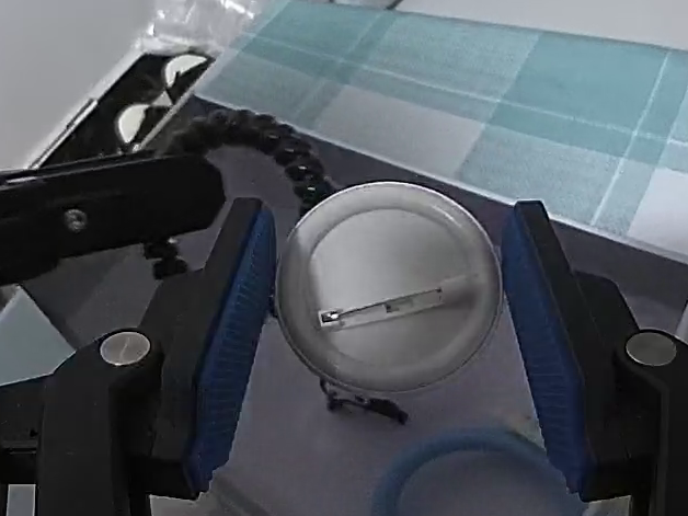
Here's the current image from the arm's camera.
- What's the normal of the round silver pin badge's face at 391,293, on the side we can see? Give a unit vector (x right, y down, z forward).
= x=-0.08, y=-0.28, z=-0.96
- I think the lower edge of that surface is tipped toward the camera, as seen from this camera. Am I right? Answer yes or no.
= yes
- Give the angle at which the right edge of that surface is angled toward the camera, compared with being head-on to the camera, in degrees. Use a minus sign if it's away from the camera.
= 1
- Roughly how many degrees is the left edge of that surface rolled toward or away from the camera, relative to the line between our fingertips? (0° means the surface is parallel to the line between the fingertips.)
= away by 1 degree
